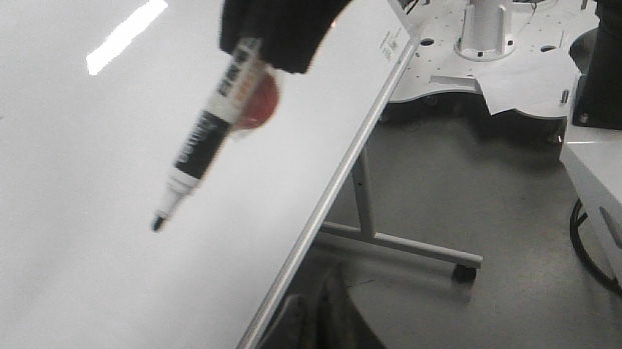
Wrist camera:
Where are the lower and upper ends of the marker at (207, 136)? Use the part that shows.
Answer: (151, 229) and (263, 41)
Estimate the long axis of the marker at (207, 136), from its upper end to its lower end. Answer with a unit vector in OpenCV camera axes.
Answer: (-0.55, 0.81, 0.22)
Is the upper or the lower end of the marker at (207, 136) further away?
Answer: The lower end
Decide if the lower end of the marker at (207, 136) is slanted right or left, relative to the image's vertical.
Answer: Left
